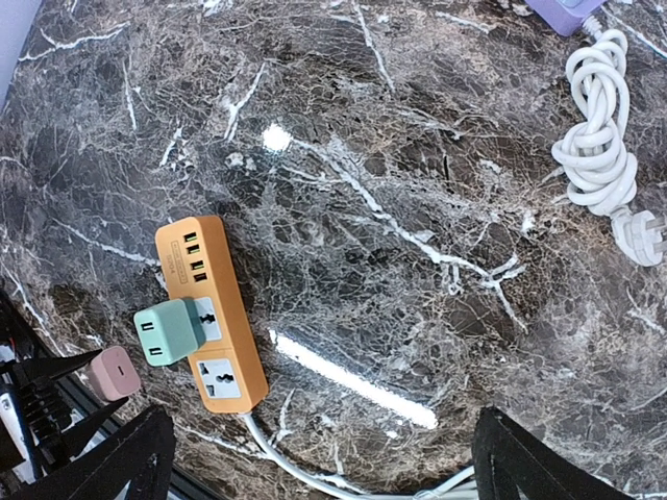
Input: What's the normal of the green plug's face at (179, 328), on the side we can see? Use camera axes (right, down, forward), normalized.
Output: (0.93, -0.25, -0.27)
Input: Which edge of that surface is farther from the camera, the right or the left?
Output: The right edge.
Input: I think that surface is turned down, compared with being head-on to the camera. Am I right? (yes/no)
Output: No.
